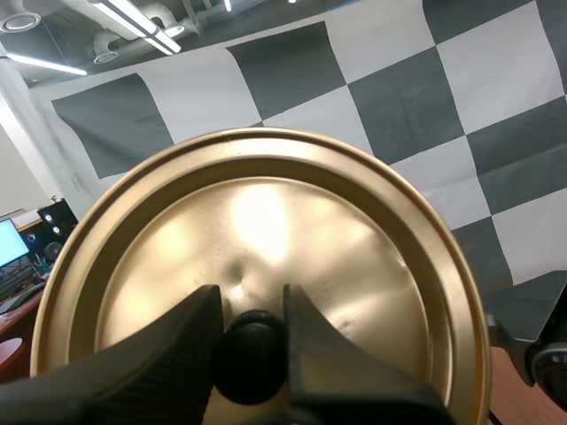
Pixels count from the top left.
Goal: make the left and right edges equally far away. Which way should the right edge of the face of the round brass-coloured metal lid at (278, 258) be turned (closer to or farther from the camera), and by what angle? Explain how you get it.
Normal (right, down, forward): x=-0.04, y=-0.16, z=-0.99
Result: turn it 3° farther from the camera
